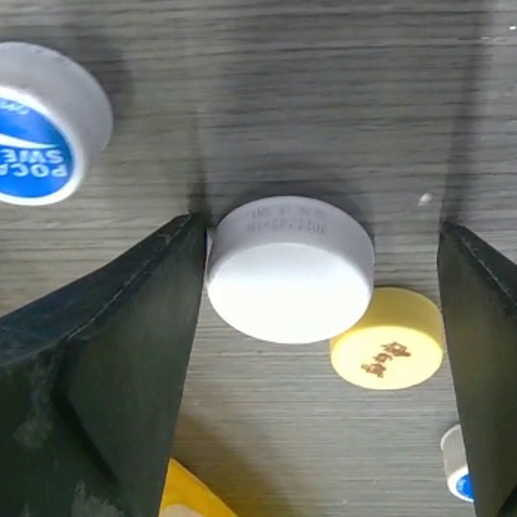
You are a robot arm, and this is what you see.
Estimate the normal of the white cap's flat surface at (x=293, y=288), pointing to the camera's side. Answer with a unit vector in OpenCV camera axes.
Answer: [-0.14, 0.65, -0.75]
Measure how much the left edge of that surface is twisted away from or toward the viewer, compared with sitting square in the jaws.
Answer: Away by 3 degrees
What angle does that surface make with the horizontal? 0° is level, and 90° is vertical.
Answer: 7 degrees
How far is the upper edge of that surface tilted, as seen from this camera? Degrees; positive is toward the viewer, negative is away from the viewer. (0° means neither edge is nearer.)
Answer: 44
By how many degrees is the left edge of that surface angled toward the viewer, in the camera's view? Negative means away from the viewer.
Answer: -7
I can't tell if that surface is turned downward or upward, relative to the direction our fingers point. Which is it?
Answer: Up
